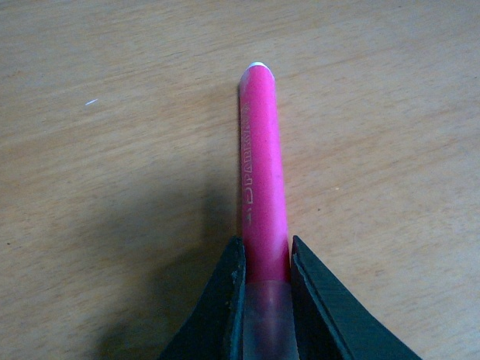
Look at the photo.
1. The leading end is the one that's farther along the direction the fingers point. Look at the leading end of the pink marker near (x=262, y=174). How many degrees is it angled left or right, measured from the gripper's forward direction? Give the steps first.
Ends: upper (x=256, y=62); lower (x=267, y=282)
Axis, lower to upper (right, down, forward): [0.00, -0.84, 0.55]
Fingers: [-0.03, -0.47, 0.88]
Result: 0°
